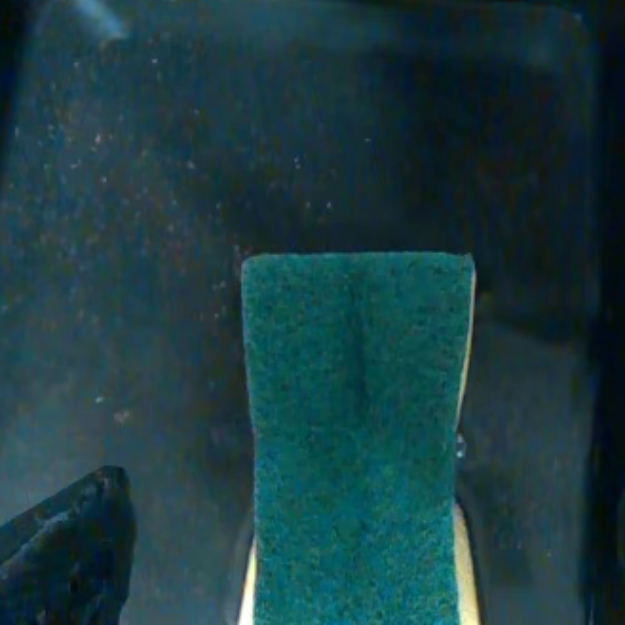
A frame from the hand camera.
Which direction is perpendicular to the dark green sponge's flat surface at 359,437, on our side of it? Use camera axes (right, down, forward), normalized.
x=-0.08, y=-0.13, z=-0.99
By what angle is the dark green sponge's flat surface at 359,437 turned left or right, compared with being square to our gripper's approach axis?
2 degrees right
